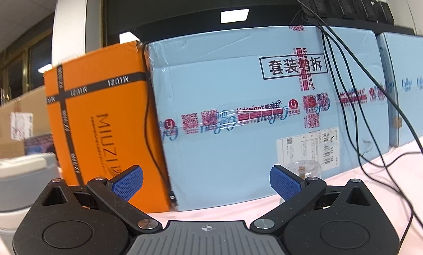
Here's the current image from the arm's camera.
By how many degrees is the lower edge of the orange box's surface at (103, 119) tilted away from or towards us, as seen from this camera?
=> 6° away
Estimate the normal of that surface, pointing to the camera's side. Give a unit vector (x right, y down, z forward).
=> x=0.07, y=0.14, z=-0.99
